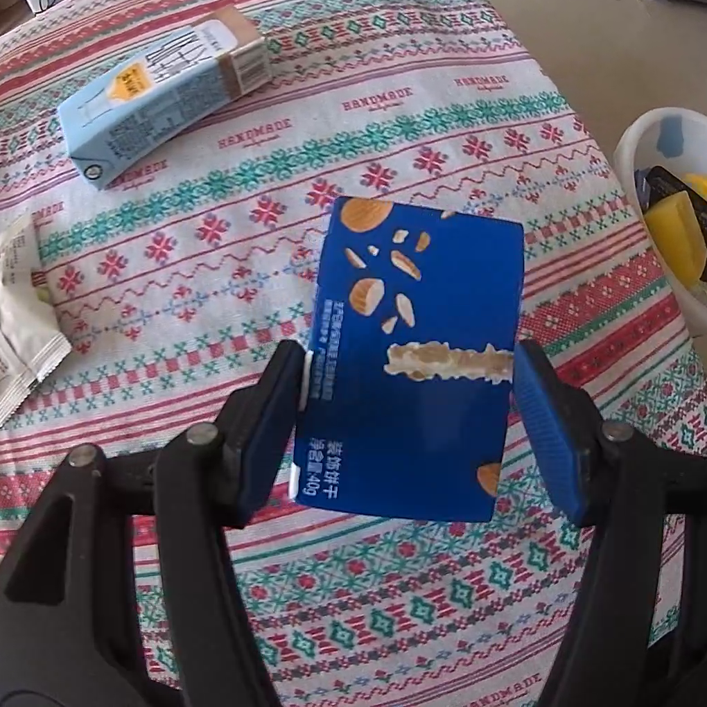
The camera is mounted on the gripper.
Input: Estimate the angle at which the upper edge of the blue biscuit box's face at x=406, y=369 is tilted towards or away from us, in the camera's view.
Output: 0 deg
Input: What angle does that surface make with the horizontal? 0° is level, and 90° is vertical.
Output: 7 deg
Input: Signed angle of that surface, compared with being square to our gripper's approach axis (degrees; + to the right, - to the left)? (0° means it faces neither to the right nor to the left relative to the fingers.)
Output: 4
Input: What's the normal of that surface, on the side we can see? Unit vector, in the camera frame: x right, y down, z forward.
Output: (-0.04, -0.03, -1.00)
